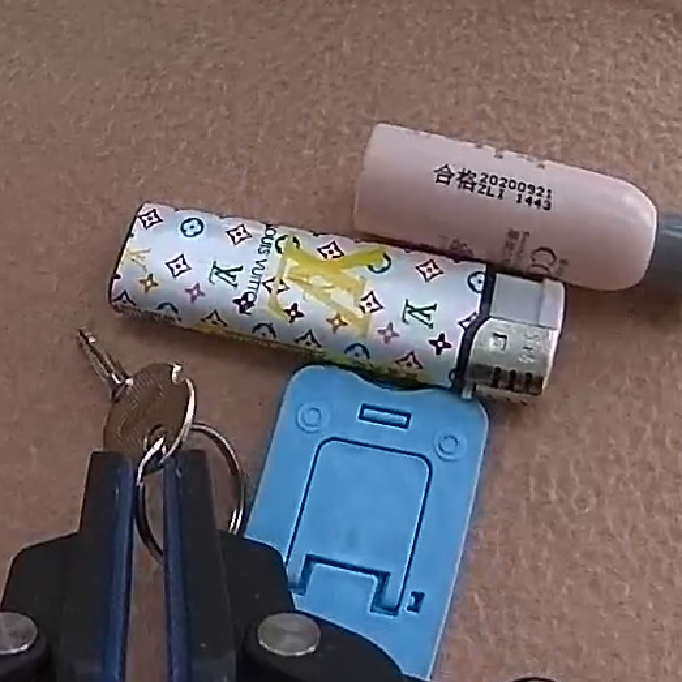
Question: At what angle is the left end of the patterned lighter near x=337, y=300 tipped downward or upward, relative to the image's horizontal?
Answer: 13 degrees upward

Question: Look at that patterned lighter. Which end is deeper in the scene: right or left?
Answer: The left end

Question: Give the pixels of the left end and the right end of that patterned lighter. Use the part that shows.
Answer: x=117, y=249 and x=555, y=351

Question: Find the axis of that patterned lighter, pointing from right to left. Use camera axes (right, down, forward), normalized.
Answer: [-0.96, -0.23, 0.13]

